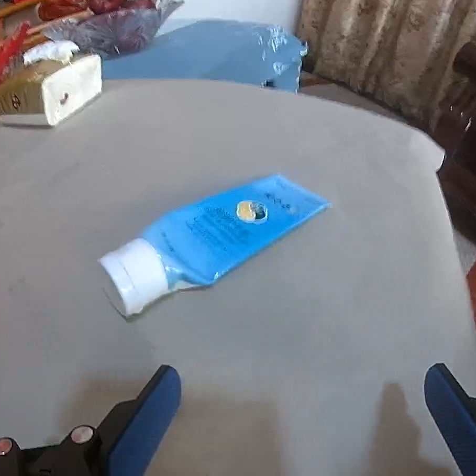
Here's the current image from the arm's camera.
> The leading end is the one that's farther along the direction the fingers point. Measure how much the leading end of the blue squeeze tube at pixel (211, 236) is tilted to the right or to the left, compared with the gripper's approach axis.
Right by 42 deg
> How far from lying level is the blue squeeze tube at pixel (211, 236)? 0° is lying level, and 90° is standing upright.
6 deg
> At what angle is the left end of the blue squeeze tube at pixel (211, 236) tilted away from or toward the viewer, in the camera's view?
Toward by 32 deg
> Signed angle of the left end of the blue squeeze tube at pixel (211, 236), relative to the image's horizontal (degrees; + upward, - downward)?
-27
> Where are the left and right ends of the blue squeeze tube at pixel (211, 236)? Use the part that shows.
(106, 294) and (321, 185)
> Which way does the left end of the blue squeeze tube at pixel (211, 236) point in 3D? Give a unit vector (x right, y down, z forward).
[-0.76, 0.39, -0.52]
